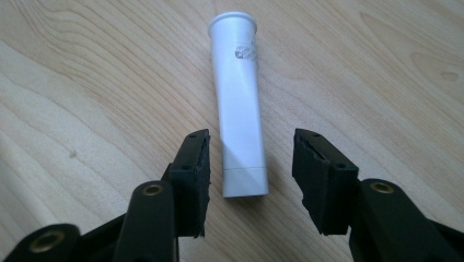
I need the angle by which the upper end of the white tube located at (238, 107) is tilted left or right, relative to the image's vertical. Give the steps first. Ends: upper (230, 12); lower (246, 195)
Result: 5° left
